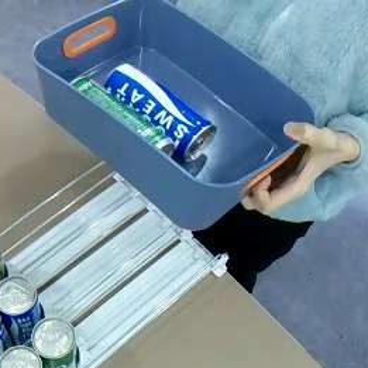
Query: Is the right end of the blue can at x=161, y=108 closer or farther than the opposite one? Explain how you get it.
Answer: Ends: right x=209, y=146; left x=112, y=71
Axis, left to right (right, down, forward): (0.71, 0.64, -0.28)
Result: closer
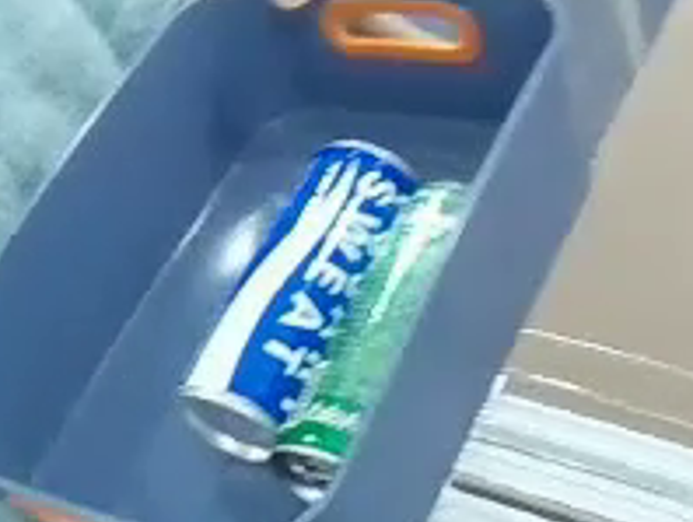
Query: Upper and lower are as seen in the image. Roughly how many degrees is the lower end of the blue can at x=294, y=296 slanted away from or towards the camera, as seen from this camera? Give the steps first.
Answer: Ends: lower x=216, y=447; upper x=376, y=146
Axis, upper to lower (right, down, forward): (-0.39, 0.77, -0.50)
Result: 28° towards
